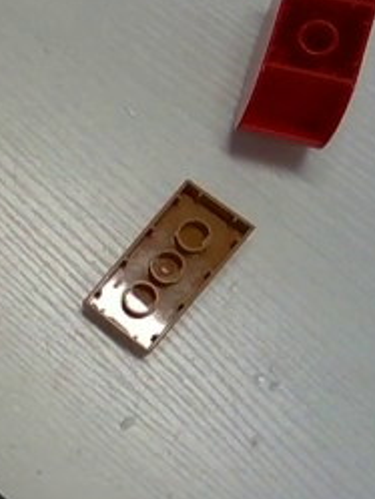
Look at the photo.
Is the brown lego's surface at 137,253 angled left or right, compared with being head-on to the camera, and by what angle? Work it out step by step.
Normal (right, down, forward): [0.13, -0.26, -0.96]
Result: Right by 4 degrees.
